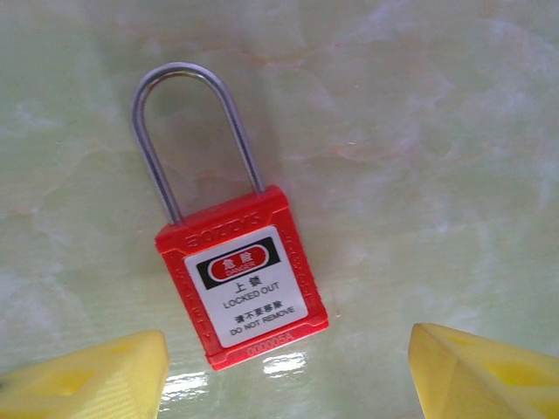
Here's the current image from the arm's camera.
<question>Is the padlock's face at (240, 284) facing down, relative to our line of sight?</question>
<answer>yes</answer>
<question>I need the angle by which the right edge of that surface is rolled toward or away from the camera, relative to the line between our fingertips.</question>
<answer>away by 7 degrees</answer>
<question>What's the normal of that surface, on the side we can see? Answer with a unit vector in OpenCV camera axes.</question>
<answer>x=0.11, y=0.19, z=-0.98</answer>
